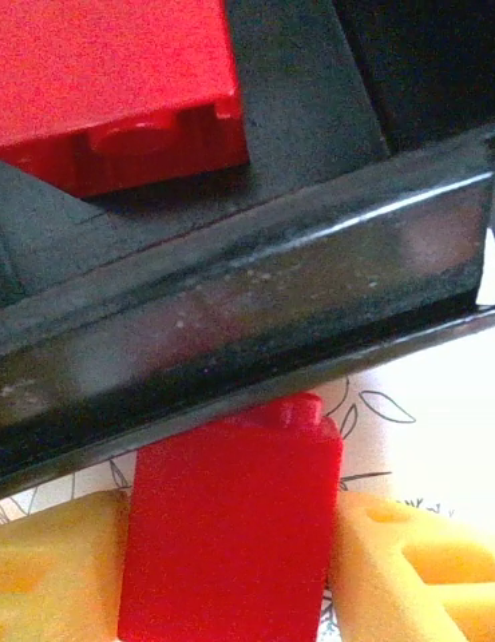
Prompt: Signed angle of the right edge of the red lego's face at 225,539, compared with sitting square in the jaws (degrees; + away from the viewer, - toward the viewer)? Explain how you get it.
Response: Normal (right, down, forward): x=0.02, y=0.01, z=-1.00
Line between the fingertips: x=1.00, y=-0.02, z=0.04
Result: -1

